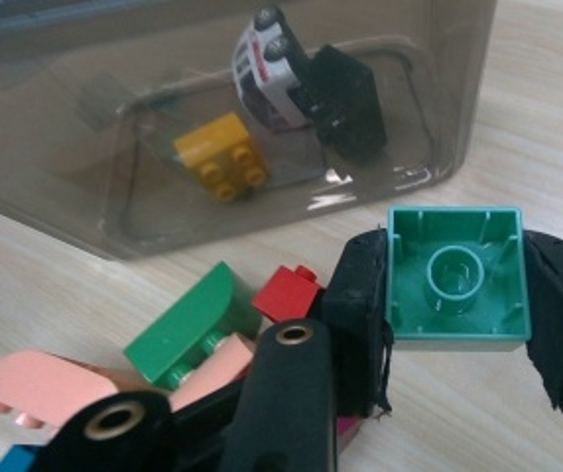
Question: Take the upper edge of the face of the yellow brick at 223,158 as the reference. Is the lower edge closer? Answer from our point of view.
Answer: no

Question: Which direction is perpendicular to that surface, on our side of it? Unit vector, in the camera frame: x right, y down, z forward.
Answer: (0.11, 0.88, -0.45)

